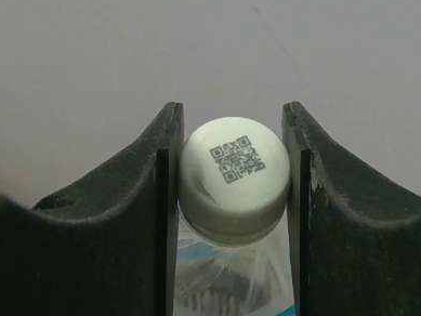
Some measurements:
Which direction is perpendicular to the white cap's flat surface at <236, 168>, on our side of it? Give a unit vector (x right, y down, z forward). x=-0.04, y=-0.43, z=-0.90
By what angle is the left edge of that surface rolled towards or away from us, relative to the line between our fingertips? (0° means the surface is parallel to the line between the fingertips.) 1 degree towards us
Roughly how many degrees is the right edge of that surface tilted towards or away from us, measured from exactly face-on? 0 degrees
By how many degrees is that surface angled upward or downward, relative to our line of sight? 24 degrees upward
